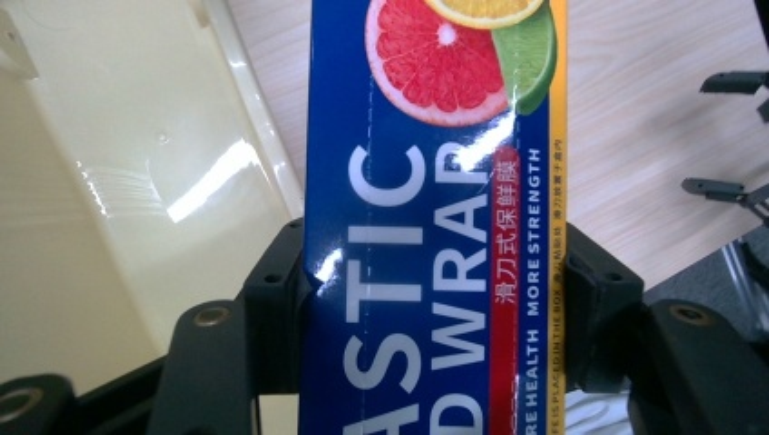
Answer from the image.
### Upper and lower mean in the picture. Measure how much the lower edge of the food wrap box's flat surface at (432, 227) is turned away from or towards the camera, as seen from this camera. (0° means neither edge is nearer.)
2 degrees towards the camera

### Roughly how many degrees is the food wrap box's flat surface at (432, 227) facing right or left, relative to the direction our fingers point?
1 degree right

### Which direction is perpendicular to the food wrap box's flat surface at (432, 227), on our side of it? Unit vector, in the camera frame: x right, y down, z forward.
(0.02, -0.06, -1.00)

